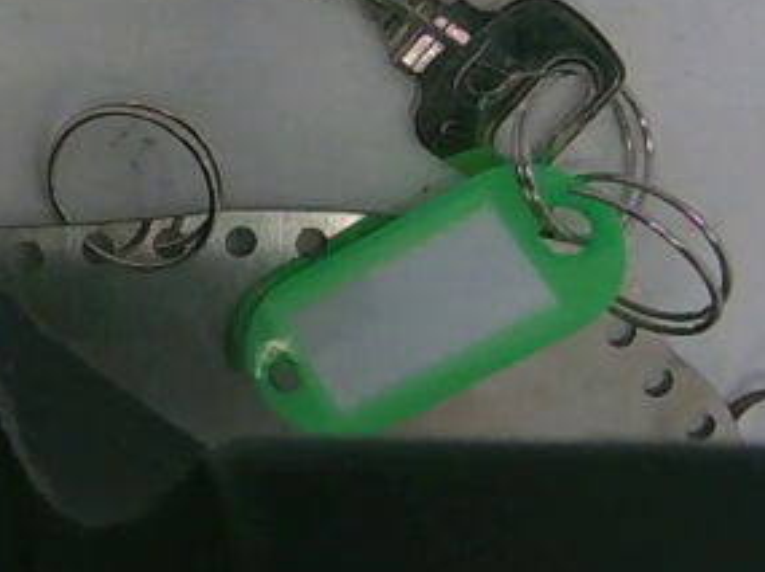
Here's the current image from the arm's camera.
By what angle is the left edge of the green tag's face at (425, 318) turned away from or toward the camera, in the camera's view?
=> Toward the camera by 8°.
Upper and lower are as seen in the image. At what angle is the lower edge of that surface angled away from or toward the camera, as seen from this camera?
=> 0°.
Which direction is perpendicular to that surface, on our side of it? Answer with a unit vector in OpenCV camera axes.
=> [0.11, -0.03, -0.99]
